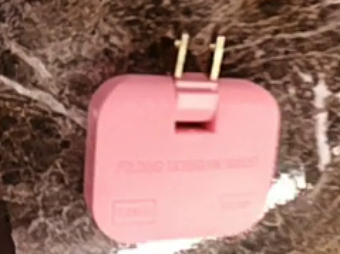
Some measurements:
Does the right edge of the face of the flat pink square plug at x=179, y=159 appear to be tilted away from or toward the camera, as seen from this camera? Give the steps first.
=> Normal (right, down, forward): (0.34, 0.20, -0.92)
Result: Away from the camera.
